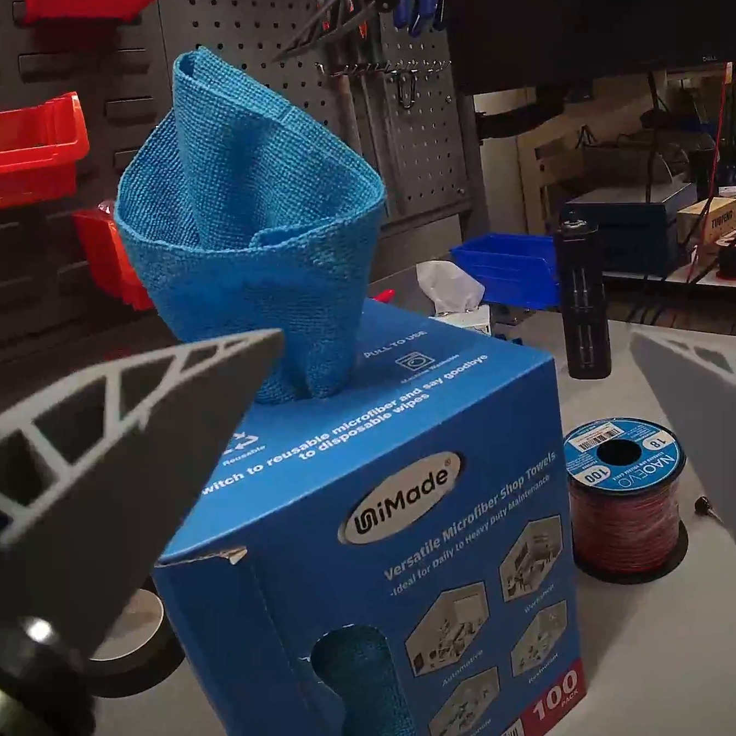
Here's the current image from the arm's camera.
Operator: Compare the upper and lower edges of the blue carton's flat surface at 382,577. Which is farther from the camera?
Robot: lower
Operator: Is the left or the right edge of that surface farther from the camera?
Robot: right
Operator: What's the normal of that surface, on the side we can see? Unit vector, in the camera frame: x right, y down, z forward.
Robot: [0.53, 0.25, -0.81]
